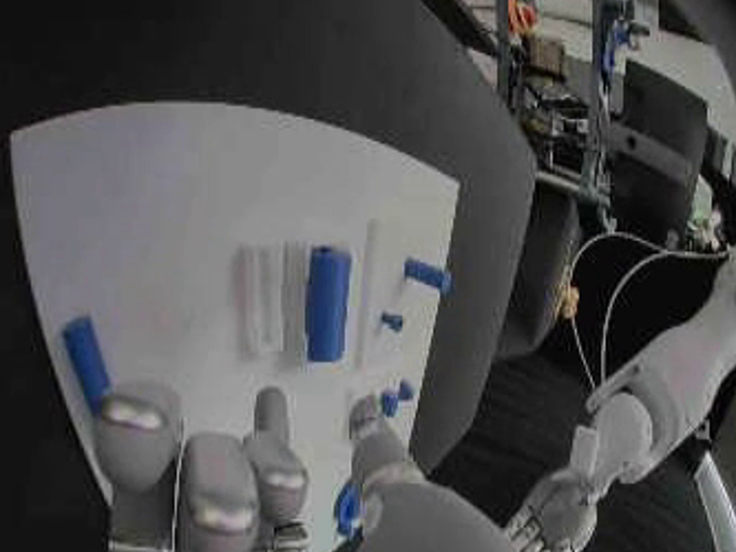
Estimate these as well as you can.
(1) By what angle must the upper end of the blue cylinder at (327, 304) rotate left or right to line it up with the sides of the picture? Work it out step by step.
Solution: Ends: upper (331, 246); lower (322, 361)
Result: turn it 4° left
